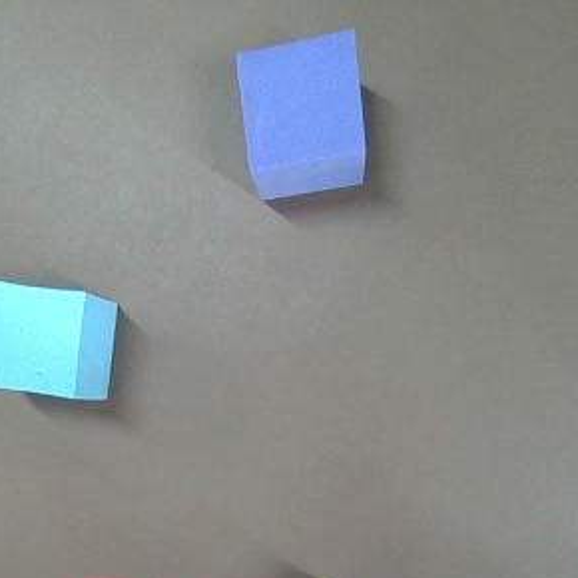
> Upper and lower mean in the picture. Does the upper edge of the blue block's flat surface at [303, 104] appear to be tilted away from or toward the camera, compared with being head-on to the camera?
Away from the camera.
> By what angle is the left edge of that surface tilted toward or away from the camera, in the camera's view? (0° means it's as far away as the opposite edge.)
5 deg away from the camera.
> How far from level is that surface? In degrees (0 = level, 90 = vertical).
1 deg.
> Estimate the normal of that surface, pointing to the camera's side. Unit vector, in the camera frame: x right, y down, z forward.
(-0.09, -0.13, -0.99)
